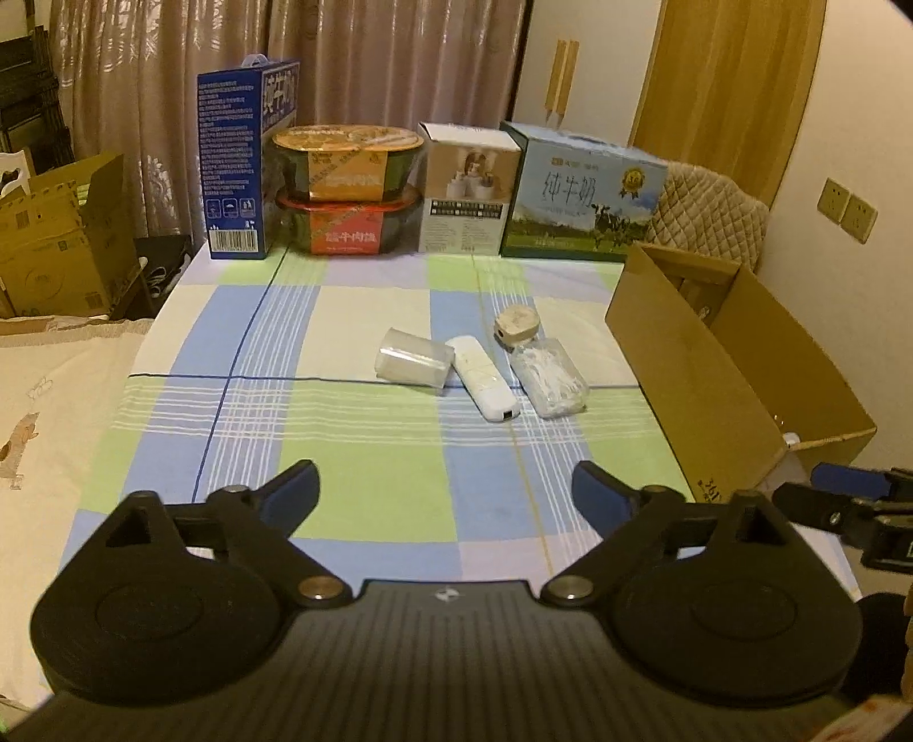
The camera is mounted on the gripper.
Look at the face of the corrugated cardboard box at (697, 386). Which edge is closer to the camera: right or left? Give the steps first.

Normal (right, down, forward): (-0.99, 0.01, -0.14)
Result: right

